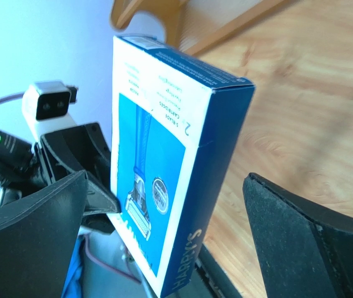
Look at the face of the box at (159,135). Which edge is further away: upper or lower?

Lower.

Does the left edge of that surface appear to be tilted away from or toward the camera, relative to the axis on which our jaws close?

Away.

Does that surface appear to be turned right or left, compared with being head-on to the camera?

Left.

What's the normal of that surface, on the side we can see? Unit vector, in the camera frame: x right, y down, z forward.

(-0.80, 0.25, -0.54)

